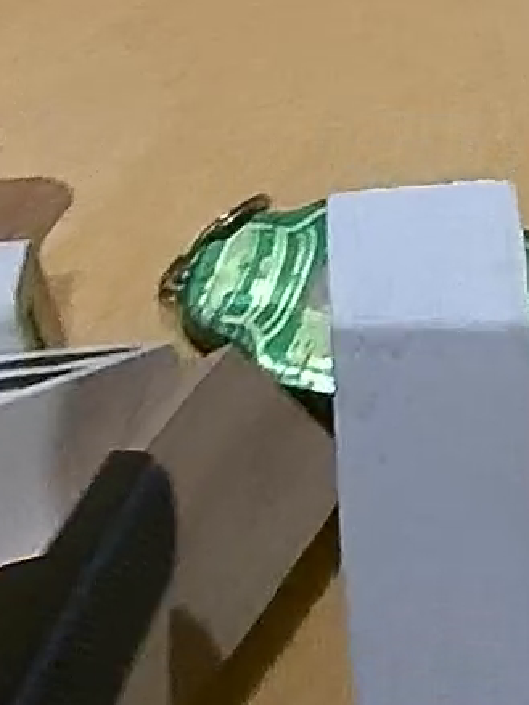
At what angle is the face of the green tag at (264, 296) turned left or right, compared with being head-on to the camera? 8 deg left
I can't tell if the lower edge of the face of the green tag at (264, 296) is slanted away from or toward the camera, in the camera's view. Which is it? toward
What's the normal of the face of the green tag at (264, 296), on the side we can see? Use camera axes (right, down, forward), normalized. (-0.11, -0.53, -0.84)
